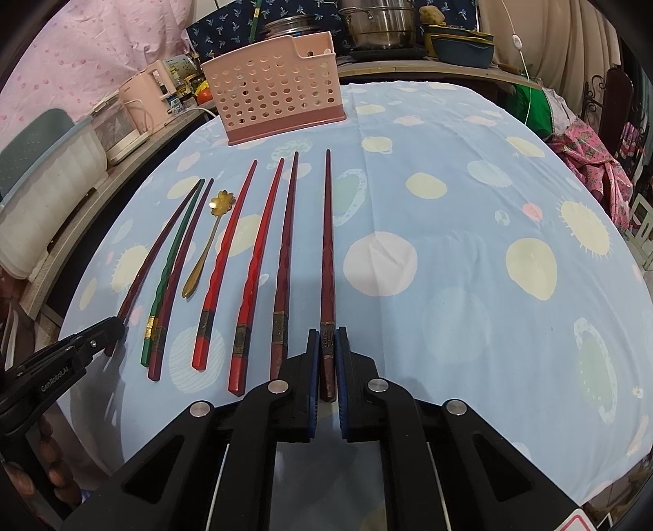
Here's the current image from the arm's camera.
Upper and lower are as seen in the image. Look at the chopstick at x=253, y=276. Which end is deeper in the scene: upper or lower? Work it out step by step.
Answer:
Ends: lower x=235, y=395; upper x=282, y=158
Axis, upper to lower (right, down, forward): x=0.01, y=0.77, z=-0.64
Result: Upper.
